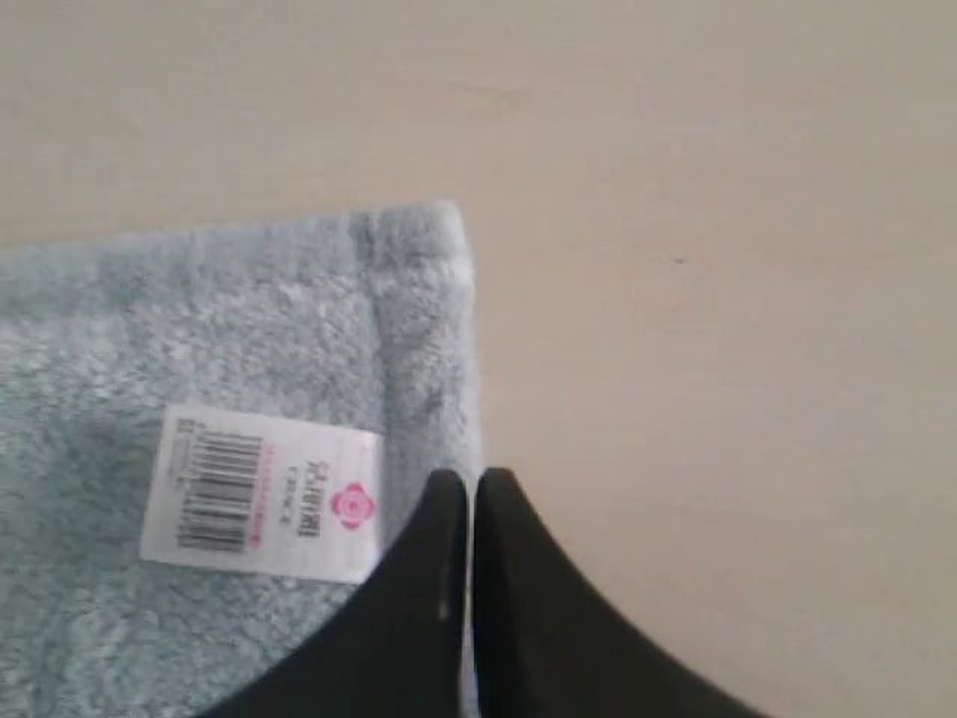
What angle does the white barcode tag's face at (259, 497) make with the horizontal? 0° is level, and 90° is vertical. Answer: 0°.
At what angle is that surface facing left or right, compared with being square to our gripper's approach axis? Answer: 4° left.
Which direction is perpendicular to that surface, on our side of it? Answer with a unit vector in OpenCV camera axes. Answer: [-0.03, -0.26, -0.97]
